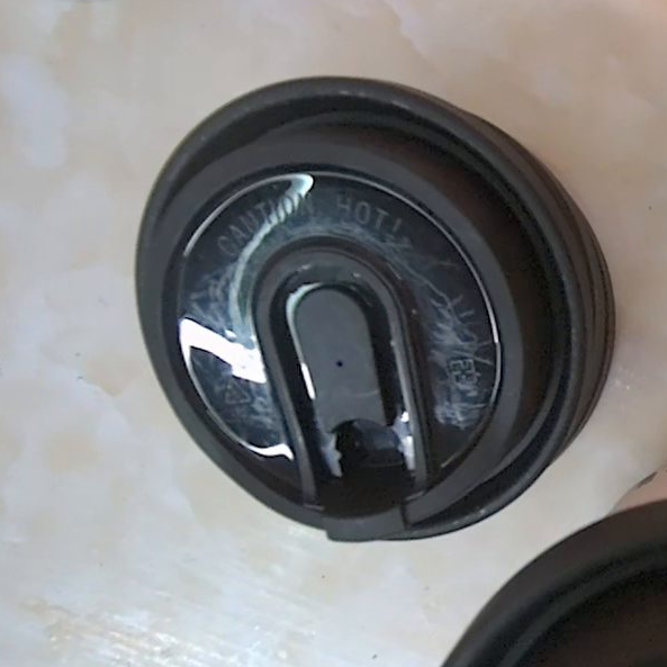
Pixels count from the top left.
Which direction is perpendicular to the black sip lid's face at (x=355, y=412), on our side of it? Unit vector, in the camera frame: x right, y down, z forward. (-0.42, 0.17, -0.89)
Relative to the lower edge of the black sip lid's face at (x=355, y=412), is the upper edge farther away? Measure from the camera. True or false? false
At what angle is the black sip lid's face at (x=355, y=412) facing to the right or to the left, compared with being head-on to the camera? to the left by 24°
